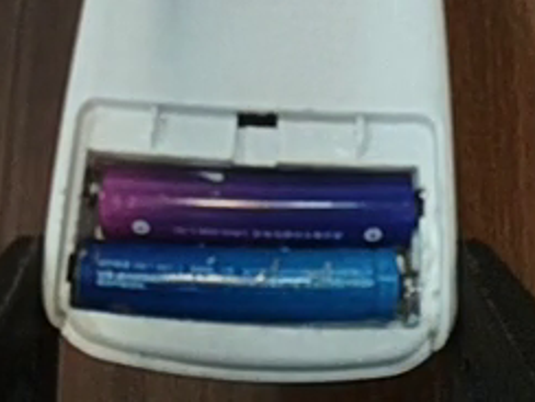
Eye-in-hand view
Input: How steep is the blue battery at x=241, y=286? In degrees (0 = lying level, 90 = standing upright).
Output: 29 degrees.
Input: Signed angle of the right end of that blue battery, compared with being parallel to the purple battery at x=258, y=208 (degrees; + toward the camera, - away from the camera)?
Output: 0
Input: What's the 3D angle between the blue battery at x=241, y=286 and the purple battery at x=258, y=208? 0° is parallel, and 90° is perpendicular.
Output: 1 degree.
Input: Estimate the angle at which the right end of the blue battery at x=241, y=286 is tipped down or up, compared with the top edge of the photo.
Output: 2 degrees down.
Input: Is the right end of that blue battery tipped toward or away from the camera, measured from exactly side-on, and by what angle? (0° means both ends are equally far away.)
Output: 1 degree toward the camera.
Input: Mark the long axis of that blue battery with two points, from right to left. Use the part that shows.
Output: x=409, y=286 and x=74, y=273
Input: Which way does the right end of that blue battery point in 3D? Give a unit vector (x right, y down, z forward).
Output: [1.00, 0.03, 0.01]
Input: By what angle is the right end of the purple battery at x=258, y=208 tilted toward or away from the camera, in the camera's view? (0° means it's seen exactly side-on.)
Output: 1 degree toward the camera.
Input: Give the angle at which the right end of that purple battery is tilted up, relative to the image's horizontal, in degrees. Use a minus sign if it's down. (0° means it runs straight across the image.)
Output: -2
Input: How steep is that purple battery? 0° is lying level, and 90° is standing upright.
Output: 29 degrees.
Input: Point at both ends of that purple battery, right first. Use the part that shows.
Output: x=420, y=210 and x=97, y=197
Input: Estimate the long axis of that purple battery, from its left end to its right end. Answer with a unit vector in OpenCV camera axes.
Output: [1.00, 0.04, 0.00]
